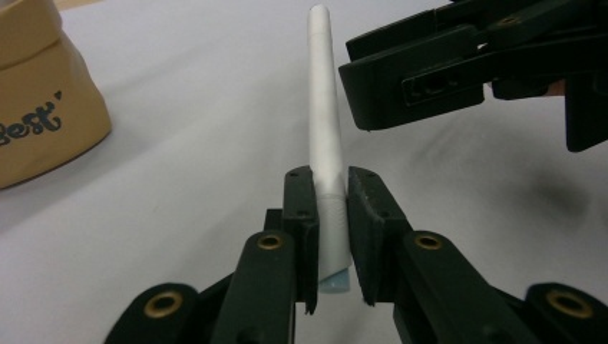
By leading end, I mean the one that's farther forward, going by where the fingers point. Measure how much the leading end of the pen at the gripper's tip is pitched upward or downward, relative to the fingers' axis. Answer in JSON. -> {"direction": "up", "degrees": 42}
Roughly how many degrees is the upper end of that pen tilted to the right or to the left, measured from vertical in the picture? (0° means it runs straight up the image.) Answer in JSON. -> {"direction": "left", "degrees": 4}
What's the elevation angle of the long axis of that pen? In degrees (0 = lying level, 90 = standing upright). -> 8 degrees.
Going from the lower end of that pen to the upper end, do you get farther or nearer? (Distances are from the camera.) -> Farther.
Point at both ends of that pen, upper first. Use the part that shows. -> x=316, y=5 and x=336, y=293
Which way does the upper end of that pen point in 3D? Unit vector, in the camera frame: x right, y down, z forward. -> (-0.02, -0.86, 0.51)
